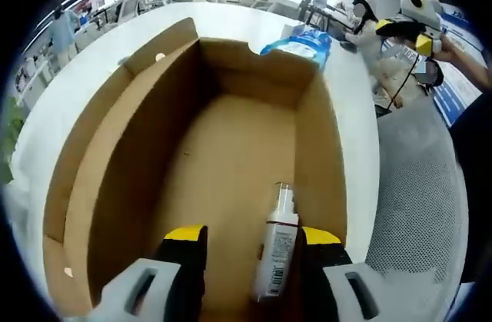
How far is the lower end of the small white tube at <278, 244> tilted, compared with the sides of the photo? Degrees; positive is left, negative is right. 12
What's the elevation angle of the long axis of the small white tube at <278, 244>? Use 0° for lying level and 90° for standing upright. 1 deg
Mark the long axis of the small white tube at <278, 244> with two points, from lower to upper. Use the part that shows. <263, 302> and <288, 183>
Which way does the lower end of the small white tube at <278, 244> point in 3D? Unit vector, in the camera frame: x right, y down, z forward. x=-0.23, y=0.86, z=-0.45
